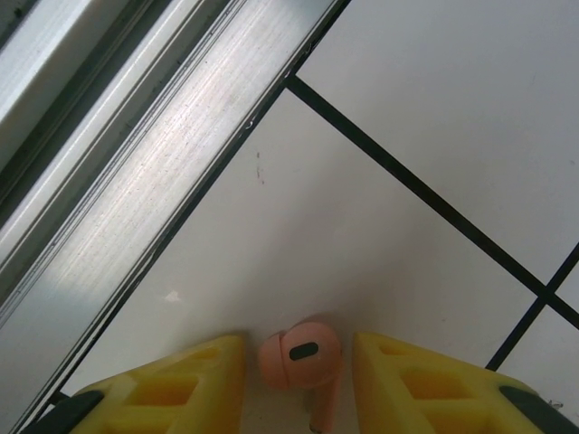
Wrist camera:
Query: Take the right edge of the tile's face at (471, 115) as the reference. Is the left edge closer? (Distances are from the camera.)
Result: yes
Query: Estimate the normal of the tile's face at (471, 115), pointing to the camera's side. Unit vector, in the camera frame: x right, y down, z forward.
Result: (0.14, 0.09, -0.99)
